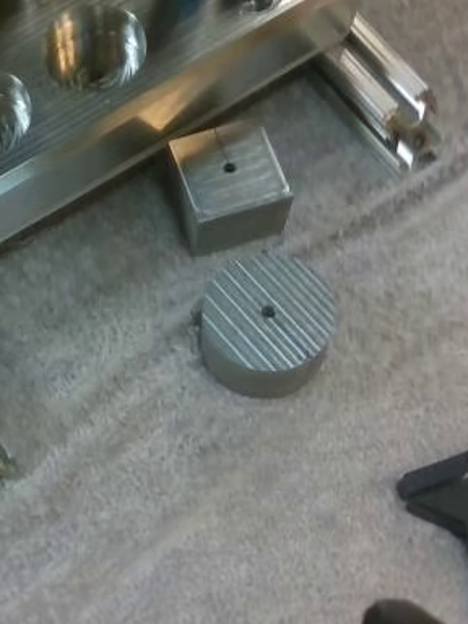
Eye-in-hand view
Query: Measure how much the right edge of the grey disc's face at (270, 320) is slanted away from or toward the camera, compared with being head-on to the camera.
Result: 5 deg away.
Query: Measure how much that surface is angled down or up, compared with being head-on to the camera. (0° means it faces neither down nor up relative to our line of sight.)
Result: 24 deg up.
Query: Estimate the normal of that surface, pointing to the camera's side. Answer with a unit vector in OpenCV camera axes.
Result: [0.04, -0.41, -0.91]
